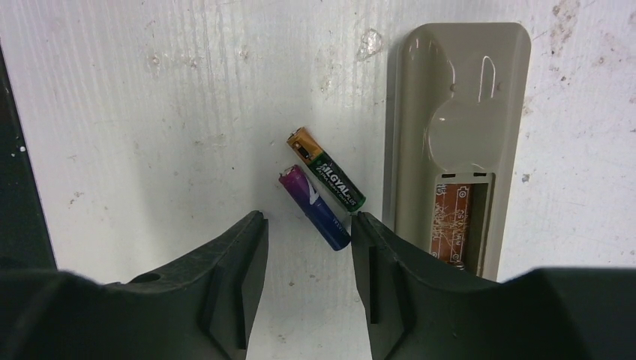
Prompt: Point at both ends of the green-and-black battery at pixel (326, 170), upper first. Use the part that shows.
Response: (293, 133) and (359, 208)

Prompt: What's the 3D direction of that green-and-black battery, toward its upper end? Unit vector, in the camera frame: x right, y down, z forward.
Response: (-0.65, -0.72, -0.23)

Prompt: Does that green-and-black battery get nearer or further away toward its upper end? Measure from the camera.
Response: Nearer.

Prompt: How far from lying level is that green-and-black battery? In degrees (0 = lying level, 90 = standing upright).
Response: 1 degree.

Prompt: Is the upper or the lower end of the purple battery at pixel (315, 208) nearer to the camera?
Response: Upper.

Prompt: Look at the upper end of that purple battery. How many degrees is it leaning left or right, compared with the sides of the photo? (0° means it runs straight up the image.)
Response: 38 degrees left.

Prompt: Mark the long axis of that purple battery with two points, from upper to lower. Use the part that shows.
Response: (285, 169) and (345, 247)

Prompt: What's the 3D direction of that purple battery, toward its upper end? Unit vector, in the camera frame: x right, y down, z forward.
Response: (-0.57, -0.77, -0.28)

